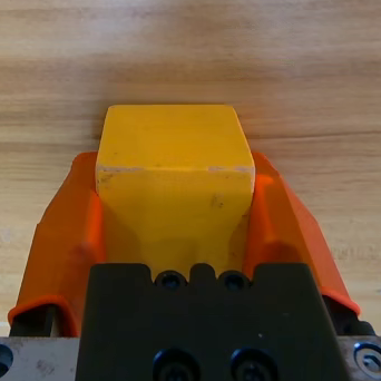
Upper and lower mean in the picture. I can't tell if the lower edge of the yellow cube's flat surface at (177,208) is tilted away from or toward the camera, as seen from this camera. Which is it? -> Away.
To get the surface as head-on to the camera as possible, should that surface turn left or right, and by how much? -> Turn it 1° left.
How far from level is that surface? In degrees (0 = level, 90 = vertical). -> 3°.
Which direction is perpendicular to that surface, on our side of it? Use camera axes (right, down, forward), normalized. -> (0.04, 0.52, -0.85)
